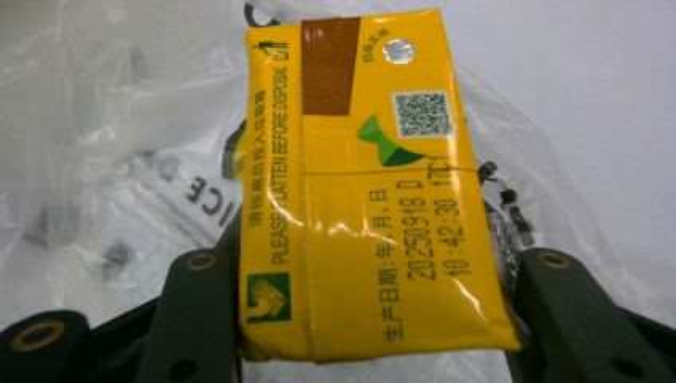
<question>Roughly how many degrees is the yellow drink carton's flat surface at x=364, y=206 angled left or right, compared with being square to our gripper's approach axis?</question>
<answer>5° left</answer>
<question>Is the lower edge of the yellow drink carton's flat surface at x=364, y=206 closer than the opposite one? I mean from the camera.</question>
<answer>yes</answer>
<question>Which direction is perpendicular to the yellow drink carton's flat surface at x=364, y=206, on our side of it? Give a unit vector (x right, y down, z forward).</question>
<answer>(-0.06, -0.28, -0.96)</answer>
